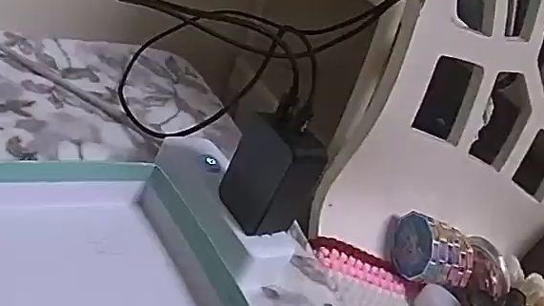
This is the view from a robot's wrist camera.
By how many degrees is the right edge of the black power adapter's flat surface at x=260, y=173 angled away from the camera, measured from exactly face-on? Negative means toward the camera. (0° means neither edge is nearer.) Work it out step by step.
Normal (right, down, forward): [-0.63, 0.04, -0.77]
Result: -40
